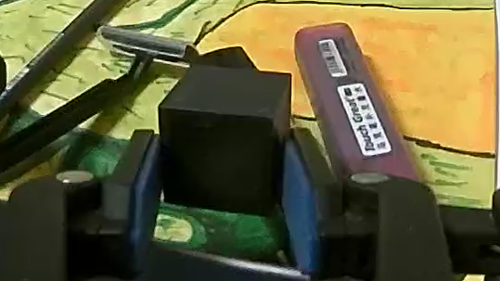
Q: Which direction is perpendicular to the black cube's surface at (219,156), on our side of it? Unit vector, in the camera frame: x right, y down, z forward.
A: x=-0.16, y=0.39, z=-0.91
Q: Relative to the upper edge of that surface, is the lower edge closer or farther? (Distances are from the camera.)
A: Farther
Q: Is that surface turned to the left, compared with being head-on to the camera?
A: Yes
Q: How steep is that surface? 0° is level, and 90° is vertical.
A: 68 degrees
